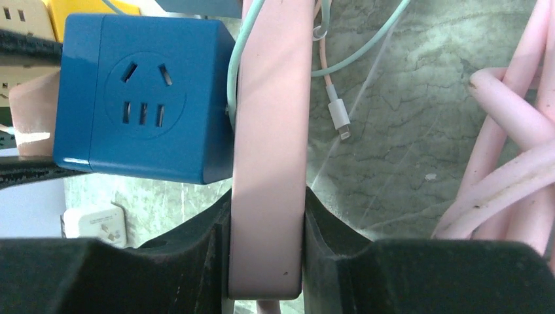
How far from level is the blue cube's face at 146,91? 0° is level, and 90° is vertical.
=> 37 degrees
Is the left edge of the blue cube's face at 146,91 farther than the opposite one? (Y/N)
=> Y
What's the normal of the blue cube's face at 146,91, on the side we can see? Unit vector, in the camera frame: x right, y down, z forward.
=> x=-0.11, y=0.00, z=-0.99
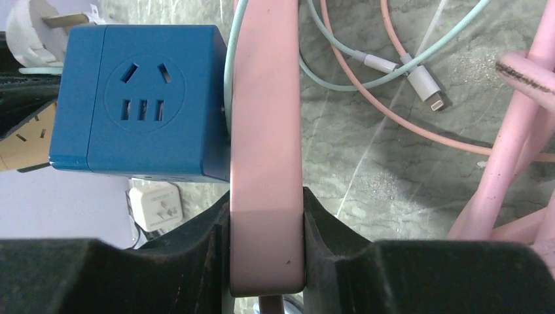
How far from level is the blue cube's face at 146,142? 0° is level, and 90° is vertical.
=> 51 degrees
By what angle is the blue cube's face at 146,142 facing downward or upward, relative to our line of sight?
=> 12 degrees up
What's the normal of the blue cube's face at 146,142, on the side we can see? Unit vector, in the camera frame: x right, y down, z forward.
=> x=-0.07, y=-0.13, z=-0.99
